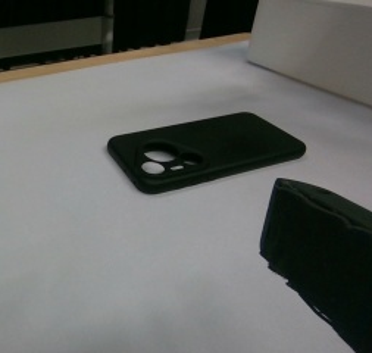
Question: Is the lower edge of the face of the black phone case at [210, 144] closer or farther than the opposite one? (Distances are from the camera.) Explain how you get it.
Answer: Normal (right, down, forward): (0.20, -0.78, -0.59)
Result: closer

